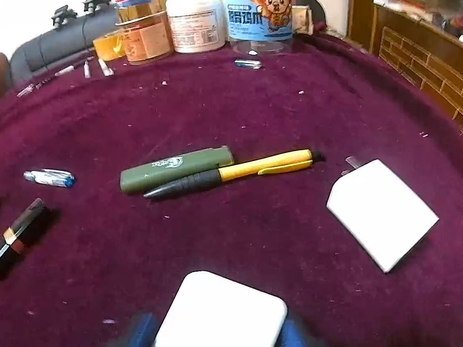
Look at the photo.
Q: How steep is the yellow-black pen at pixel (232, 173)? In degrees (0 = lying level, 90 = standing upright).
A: 0°
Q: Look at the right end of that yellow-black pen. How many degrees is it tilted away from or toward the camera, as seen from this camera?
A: Away by 11°
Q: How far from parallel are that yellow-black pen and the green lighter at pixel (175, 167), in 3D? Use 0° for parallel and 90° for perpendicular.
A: 2°
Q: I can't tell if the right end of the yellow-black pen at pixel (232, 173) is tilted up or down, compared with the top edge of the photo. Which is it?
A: Up
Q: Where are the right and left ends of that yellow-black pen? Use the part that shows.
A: (322, 155) and (144, 196)
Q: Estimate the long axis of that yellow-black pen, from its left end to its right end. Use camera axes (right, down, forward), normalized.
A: x=0.96, y=-0.23, z=0.17
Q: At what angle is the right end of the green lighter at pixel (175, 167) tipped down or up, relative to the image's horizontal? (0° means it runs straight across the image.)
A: Up by 17°
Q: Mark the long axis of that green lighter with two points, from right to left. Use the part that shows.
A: (231, 151) and (120, 186)
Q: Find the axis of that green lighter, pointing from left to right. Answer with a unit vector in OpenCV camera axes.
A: x=0.95, y=-0.27, z=0.17
